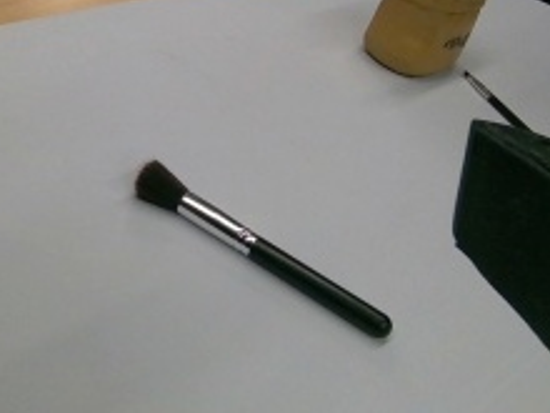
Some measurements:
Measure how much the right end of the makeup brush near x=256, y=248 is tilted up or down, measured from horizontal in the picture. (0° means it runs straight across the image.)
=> down by 32 degrees
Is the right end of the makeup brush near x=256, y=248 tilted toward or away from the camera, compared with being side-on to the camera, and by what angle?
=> toward by 11 degrees
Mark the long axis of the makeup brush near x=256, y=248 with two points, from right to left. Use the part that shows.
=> x=389, y=333 and x=139, y=174
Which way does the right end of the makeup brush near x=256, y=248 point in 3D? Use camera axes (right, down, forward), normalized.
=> [0.85, 0.50, -0.18]
